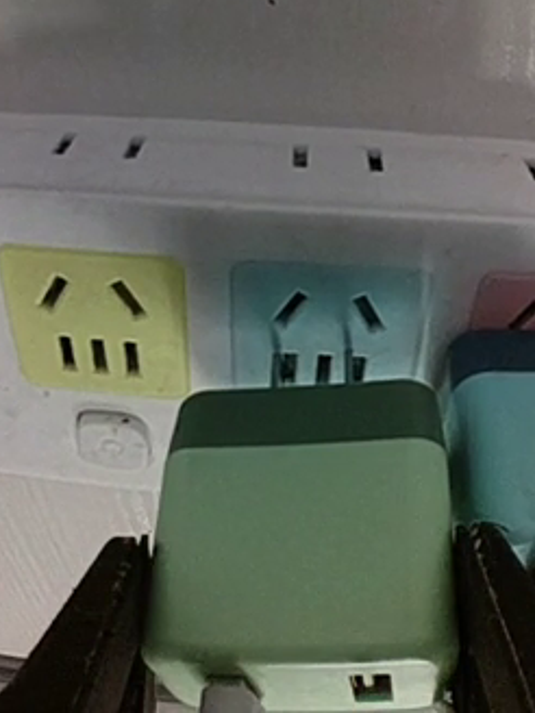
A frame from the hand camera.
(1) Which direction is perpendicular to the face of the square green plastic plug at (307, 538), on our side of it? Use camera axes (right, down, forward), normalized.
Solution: x=-0.10, y=-0.58, z=-0.81
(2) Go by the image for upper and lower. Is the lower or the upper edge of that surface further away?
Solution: upper
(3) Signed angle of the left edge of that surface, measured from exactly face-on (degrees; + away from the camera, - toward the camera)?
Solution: 4
